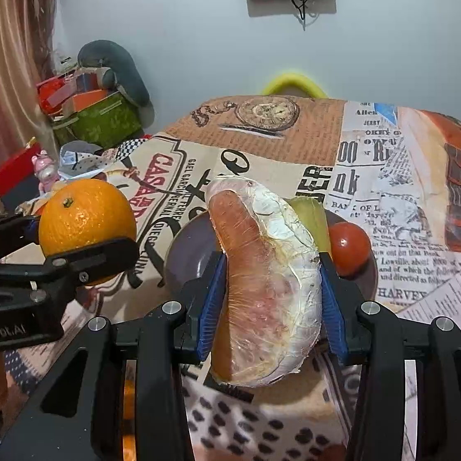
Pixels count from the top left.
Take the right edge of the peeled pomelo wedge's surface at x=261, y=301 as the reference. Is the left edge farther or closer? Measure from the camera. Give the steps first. Normal (right, down, forward): x=-0.54, y=-0.26, z=-0.80
Result: Farther
